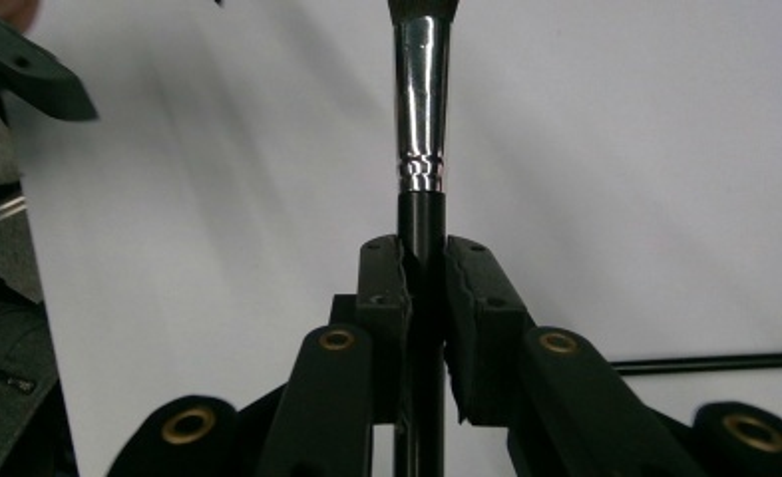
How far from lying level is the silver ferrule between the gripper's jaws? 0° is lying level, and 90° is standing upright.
28°
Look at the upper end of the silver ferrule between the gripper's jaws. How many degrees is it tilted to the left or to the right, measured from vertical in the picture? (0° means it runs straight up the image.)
0°
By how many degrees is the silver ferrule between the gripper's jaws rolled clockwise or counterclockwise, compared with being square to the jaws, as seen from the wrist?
0°
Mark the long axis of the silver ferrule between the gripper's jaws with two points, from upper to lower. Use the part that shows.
(421, 17) and (420, 191)
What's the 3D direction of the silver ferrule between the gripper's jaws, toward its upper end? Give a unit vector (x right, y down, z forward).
x=0.00, y=-1.00, z=-0.09
